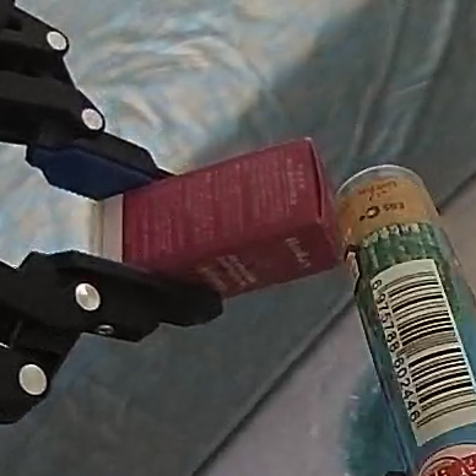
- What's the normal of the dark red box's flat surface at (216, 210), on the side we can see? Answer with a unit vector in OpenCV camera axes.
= [-0.38, -0.44, -0.81]
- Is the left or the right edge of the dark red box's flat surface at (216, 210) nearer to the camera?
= right
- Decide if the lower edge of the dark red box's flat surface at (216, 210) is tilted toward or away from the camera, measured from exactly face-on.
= toward
